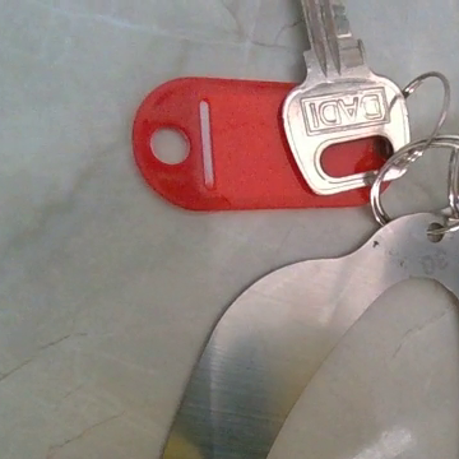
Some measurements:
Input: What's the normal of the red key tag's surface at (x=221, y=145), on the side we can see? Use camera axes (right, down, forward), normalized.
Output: (0.13, 0.01, -0.99)
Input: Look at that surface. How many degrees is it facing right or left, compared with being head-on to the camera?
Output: 7 degrees right
